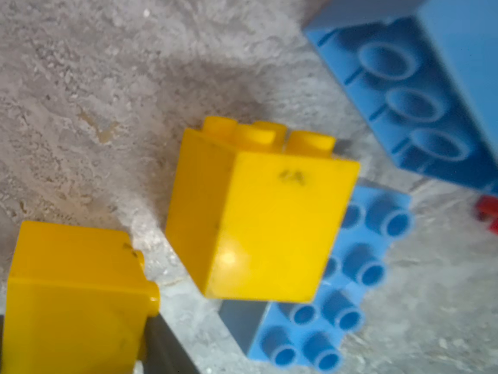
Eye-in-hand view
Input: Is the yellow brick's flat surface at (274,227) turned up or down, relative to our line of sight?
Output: Down
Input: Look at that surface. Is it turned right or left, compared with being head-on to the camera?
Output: Right
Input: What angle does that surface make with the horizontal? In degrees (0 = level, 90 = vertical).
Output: 2 deg
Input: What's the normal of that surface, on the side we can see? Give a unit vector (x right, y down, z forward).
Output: x=0.51, y=0.33, z=-0.80
